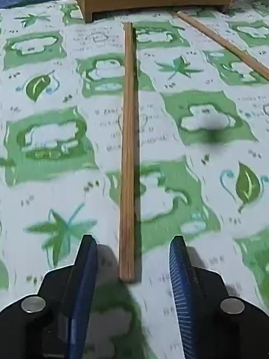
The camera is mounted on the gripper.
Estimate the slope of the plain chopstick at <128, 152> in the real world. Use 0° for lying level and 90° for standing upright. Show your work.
Ends: lower <126, 282>; upper <131, 22>
Axis, upper to lower (right, down, forward): x=0.00, y=0.83, z=-0.56
Up: x=0.06, y=-0.55, z=-0.83
Result: 0 degrees

